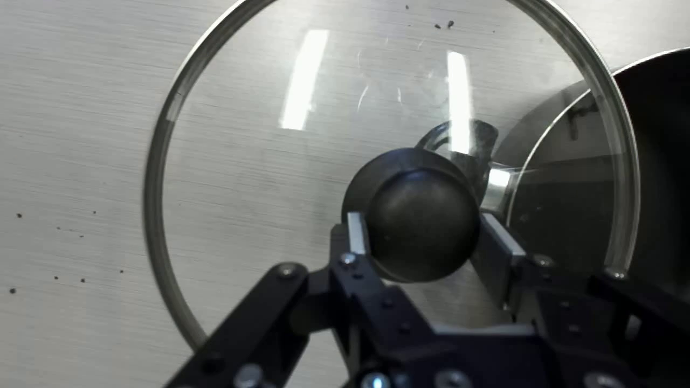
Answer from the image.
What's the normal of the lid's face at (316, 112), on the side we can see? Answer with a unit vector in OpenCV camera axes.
x=-0.05, y=0.08, z=-1.00
